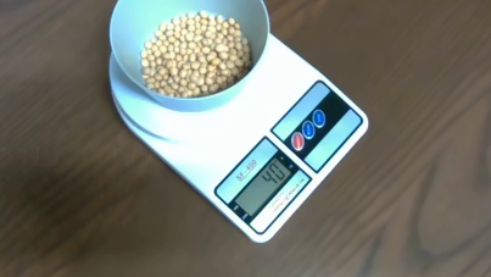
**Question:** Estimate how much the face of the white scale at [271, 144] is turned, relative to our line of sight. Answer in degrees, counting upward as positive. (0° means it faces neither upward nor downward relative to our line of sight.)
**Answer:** 18

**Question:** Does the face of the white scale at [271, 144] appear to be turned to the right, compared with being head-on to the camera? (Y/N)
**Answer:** Y

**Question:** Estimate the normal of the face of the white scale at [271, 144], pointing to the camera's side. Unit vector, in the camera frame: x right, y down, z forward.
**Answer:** x=0.11, y=-0.32, z=-0.94

